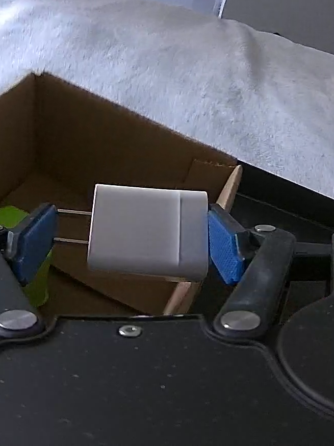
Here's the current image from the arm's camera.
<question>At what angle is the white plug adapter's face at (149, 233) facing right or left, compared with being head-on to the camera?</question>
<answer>right by 3 degrees</answer>
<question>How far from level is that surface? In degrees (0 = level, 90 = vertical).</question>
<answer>24 degrees</answer>
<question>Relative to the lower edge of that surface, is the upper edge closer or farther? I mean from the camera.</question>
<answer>farther</answer>
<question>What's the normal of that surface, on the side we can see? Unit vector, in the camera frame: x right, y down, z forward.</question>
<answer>[0.10, -0.24, -0.97]</answer>
